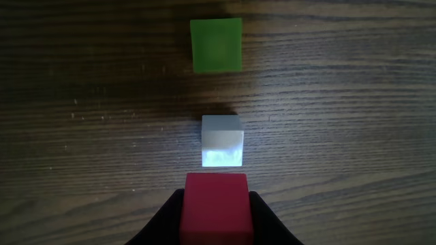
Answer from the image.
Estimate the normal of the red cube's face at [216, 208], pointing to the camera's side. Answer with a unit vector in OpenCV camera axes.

[0.03, -0.82, -0.57]

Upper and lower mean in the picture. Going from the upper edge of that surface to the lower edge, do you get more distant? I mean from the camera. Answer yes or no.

No.

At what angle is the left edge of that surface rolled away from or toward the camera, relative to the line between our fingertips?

3° toward the camera.

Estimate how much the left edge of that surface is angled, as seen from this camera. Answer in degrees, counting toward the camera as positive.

2

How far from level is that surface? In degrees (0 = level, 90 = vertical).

77°.

